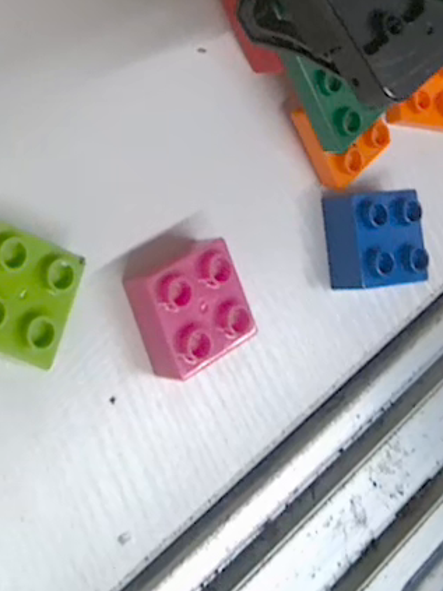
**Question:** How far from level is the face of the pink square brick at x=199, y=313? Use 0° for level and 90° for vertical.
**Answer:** 8°

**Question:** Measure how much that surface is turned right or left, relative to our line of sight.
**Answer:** 22° right

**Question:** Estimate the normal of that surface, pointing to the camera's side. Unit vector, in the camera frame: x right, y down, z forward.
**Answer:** (0.39, 0.09, -0.92)

